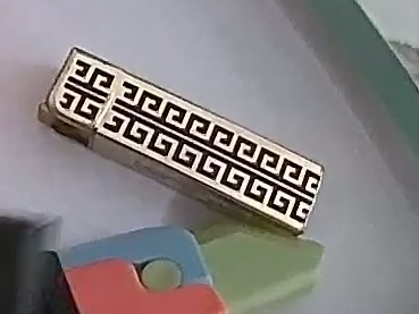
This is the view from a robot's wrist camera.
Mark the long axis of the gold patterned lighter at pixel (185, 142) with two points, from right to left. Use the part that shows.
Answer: (315, 207) and (54, 78)
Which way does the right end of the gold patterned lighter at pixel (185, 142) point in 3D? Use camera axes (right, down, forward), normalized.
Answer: [0.89, 0.44, 0.10]
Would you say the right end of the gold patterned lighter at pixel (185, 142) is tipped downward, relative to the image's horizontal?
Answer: Yes
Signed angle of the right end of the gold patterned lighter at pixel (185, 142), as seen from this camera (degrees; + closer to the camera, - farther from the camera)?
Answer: -3
